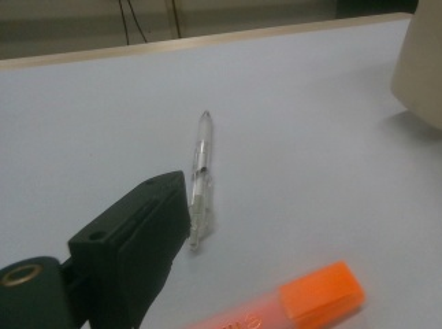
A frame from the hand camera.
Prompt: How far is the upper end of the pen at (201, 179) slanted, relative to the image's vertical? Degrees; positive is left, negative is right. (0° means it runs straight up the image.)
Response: -4

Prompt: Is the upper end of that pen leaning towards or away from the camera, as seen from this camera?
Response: away from the camera

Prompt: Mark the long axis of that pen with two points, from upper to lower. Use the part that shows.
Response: (206, 111) and (196, 248)

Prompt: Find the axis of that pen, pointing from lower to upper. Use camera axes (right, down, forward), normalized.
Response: x=0.00, y=-0.66, z=0.75

